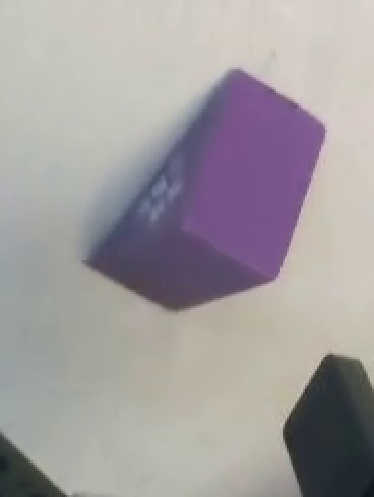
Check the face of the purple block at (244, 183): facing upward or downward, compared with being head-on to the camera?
up
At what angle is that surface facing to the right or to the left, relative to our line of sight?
34° right
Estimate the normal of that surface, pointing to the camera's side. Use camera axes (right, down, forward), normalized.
x=0.52, y=-0.18, z=-0.84
